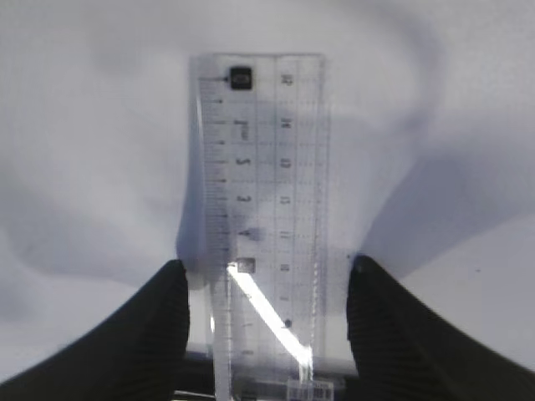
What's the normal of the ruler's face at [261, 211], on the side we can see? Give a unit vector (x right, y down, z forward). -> x=-0.07, y=0.51, z=-0.86
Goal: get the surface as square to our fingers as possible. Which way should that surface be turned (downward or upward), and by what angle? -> turn it upward by 4 degrees
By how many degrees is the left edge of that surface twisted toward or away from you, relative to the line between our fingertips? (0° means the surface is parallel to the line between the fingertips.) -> away from me by 6 degrees
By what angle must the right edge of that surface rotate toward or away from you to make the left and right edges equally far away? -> turn it away from me by 6 degrees
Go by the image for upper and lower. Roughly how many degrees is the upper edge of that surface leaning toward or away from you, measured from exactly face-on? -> toward me by 32 degrees
